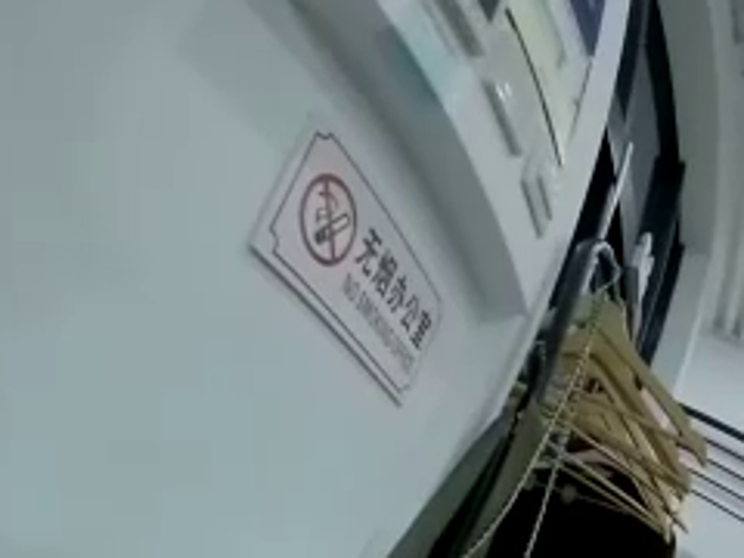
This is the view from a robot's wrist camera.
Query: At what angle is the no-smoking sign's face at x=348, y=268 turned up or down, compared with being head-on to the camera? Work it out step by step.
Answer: Normal (right, down, forward): x=0.83, y=0.07, z=-0.56
Result: 4 degrees down
